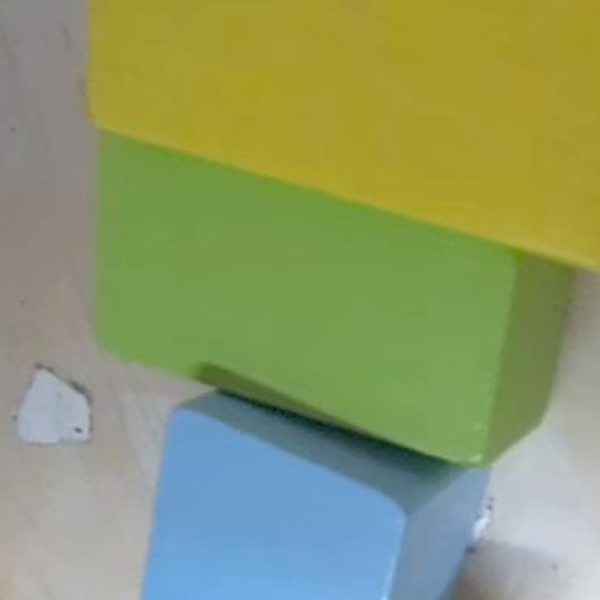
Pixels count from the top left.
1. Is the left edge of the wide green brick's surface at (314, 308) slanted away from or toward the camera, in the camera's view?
away
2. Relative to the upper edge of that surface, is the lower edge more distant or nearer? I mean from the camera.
more distant
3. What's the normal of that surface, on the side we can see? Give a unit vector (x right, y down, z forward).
x=-0.49, y=0.14, z=-0.86
